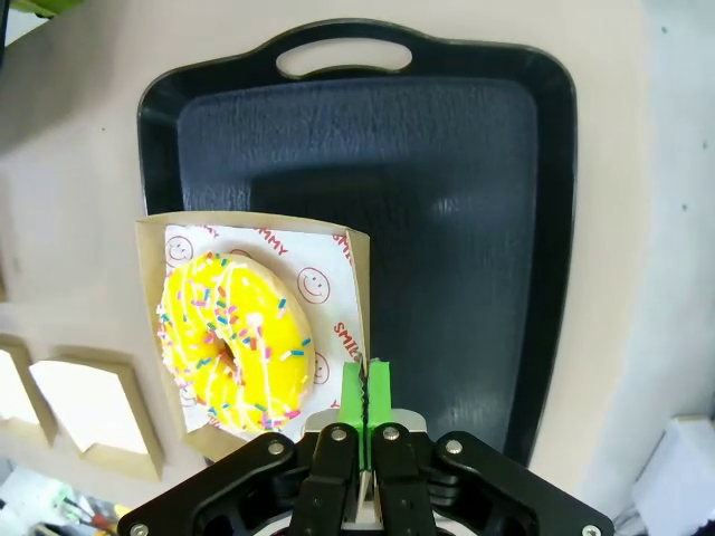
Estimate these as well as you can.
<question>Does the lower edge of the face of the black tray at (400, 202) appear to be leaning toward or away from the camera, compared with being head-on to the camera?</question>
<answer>away</answer>
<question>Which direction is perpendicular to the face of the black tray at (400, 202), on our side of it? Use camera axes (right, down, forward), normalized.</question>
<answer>[-0.09, 0.30, -0.95]</answer>
